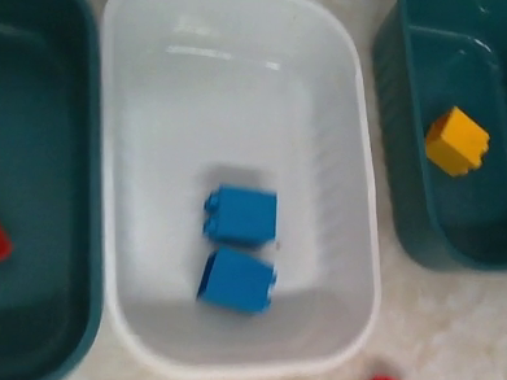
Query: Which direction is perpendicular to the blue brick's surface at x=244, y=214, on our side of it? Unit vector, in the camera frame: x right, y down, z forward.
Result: x=0.27, y=-0.32, z=-0.91
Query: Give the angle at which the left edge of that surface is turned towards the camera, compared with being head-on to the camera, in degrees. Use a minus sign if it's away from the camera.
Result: 16
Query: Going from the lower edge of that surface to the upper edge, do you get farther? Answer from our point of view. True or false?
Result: true
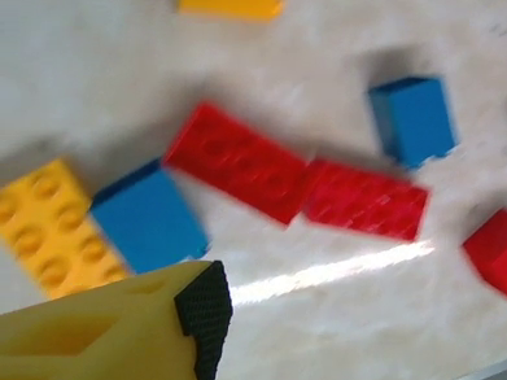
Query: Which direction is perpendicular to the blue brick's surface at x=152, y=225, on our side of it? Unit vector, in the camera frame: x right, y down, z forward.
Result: x=0.17, y=0.23, z=-0.96
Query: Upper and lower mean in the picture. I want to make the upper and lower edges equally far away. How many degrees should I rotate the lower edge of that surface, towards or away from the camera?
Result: turn it towards the camera by 16 degrees
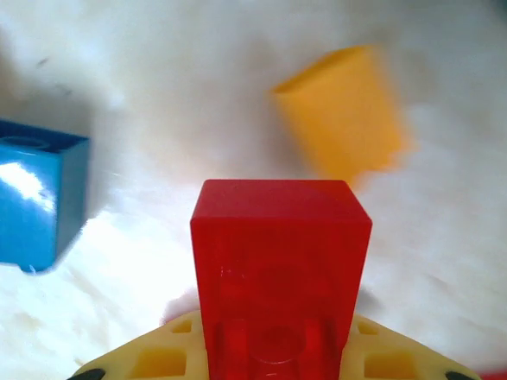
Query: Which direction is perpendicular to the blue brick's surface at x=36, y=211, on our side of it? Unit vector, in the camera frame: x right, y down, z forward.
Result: x=0.18, y=0.26, z=-0.95
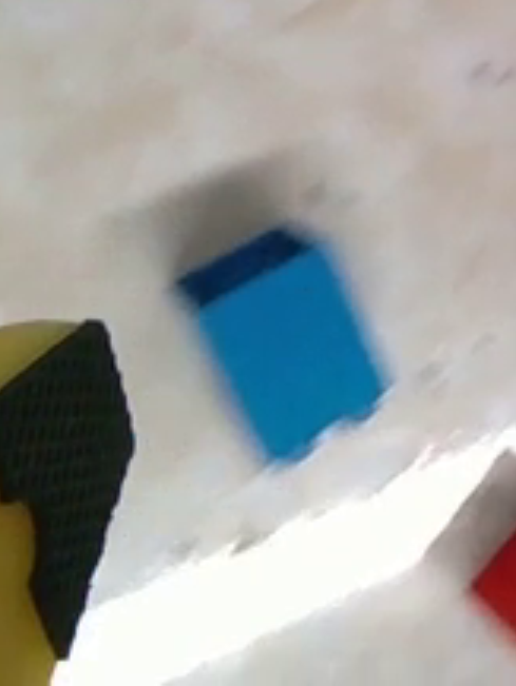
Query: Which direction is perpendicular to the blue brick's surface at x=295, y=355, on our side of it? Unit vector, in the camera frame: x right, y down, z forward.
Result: x=0.25, y=0.23, z=-0.94
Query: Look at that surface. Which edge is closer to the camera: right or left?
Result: left
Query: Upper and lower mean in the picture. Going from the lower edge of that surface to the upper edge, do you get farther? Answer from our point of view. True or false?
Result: false
